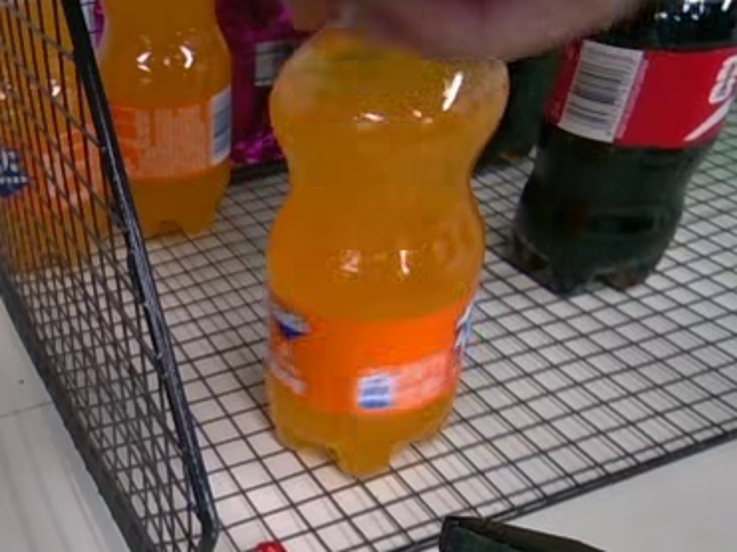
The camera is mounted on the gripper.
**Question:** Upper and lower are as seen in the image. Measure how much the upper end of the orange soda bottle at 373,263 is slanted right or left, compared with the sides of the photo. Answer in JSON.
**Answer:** {"direction": "right", "degrees": 5}

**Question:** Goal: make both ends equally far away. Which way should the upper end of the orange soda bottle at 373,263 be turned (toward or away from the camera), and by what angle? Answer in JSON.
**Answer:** {"turn": "away", "degrees": 24}

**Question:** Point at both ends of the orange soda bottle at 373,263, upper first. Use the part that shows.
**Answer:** 393,23 and 355,474

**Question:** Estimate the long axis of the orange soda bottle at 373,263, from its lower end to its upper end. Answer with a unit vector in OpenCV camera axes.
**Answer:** x=0.04, y=-0.92, z=-0.40

